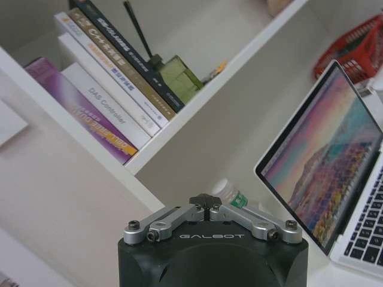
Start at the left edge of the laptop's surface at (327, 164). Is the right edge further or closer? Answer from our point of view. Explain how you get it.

Normal (right, down, forward): x=0.41, y=-0.12, z=-0.90
Result: Further

